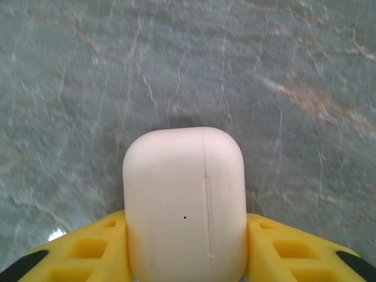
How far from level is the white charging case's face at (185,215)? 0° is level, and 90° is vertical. 3°
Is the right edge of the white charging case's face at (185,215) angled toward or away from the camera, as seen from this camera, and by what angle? toward the camera by 1°
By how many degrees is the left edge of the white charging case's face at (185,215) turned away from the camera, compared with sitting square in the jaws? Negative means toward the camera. 0
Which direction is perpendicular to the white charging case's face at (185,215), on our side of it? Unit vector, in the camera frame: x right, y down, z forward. x=-0.01, y=-0.03, z=-1.00
